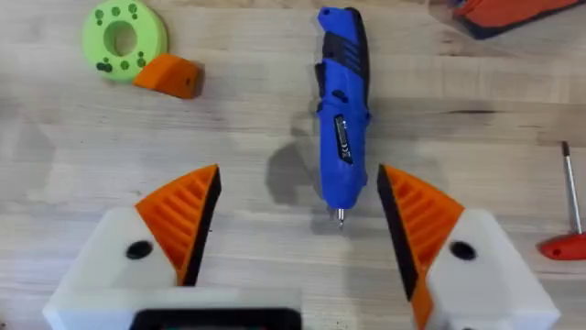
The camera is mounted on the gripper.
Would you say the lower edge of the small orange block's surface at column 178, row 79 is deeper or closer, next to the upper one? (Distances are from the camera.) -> Deeper
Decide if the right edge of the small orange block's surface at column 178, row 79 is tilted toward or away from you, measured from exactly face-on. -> Away from me
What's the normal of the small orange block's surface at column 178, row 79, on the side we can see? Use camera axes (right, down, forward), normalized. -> [0.96, 0.24, -0.11]
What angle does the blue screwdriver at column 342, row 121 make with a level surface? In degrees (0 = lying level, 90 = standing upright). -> 3 degrees
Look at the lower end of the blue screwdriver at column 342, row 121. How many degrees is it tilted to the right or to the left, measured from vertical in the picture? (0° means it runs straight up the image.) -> To the left by 1 degree
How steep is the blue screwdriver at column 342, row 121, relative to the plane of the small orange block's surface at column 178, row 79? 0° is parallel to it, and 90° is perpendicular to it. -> 13 degrees
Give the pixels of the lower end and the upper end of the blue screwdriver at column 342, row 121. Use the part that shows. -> column 341, row 228 and column 344, row 6
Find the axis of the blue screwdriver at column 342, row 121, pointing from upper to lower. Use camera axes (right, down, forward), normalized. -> [-0.01, 1.00, 0.06]
